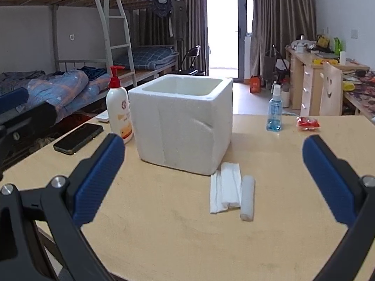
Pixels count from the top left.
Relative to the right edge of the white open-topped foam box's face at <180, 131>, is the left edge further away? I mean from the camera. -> yes
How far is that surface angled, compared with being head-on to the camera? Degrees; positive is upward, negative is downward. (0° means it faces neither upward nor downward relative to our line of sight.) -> -28
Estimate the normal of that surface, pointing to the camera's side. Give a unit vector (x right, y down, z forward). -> [-0.37, 0.47, -0.80]
